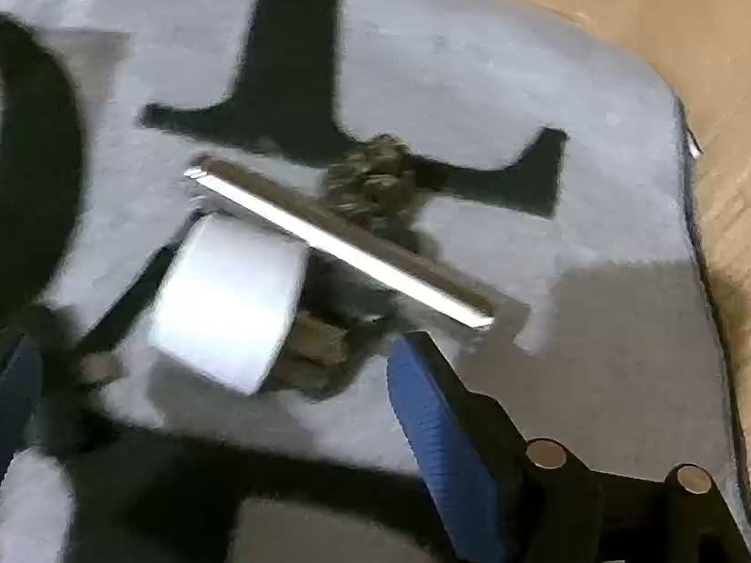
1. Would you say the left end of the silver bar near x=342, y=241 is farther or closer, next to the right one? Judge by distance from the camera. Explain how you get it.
Ends: left x=189, y=163; right x=494, y=319
Axis, right to left (right, down, forward): (-0.87, -0.46, 0.19)
Result: farther
